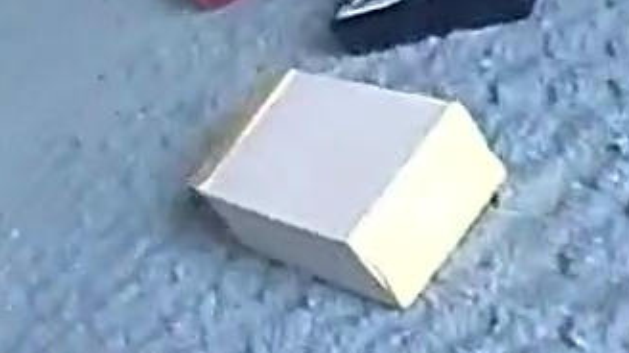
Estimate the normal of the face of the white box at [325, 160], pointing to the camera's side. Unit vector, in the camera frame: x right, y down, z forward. x=-0.58, y=-0.62, z=-0.53
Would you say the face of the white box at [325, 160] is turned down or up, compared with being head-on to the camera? Up
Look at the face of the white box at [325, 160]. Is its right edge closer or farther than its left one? Closer
